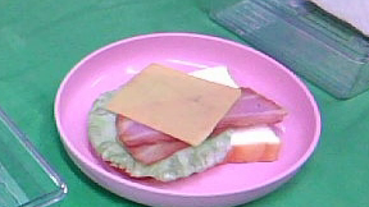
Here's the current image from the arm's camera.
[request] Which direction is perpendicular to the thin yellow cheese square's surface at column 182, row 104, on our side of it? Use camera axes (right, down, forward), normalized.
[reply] (0.13, -0.77, -0.62)
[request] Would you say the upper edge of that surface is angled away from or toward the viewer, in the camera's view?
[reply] Away.
